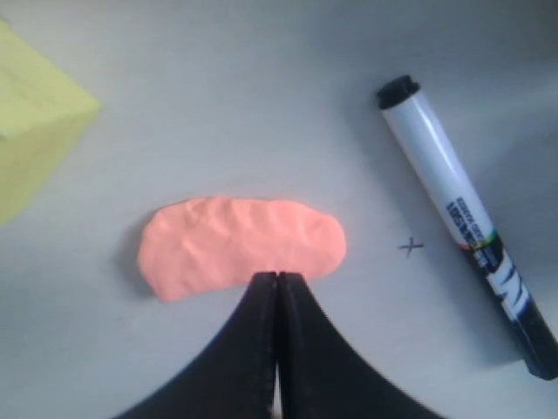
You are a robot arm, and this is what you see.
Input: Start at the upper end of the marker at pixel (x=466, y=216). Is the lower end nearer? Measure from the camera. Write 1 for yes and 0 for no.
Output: 0
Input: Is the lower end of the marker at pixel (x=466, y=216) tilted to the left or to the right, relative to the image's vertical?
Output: To the right
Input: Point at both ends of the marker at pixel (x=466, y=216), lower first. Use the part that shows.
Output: (x=557, y=377) and (x=390, y=82)
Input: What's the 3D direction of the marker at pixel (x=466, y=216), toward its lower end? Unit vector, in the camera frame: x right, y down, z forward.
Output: [0.55, 0.79, 0.27]
